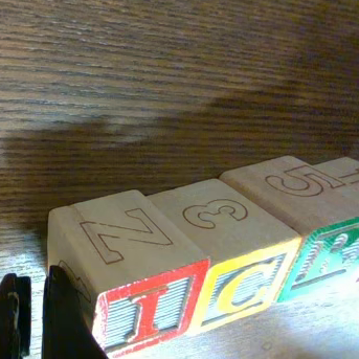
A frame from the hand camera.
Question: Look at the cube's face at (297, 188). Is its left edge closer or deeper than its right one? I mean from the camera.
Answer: closer

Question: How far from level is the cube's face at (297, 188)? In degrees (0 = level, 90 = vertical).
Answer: 89°

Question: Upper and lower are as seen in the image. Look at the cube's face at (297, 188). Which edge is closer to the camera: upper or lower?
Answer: the lower edge

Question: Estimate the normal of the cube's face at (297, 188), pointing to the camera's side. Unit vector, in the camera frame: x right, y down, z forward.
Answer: x=0.18, y=-0.82, z=-0.54

